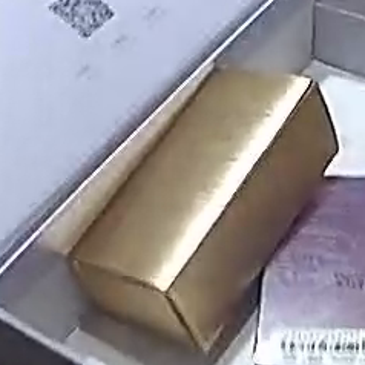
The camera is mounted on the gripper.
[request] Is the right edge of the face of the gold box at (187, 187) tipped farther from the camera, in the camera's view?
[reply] No
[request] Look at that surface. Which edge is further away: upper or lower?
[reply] Upper
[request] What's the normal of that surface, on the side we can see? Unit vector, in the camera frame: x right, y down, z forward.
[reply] [-0.32, -0.67, -0.67]
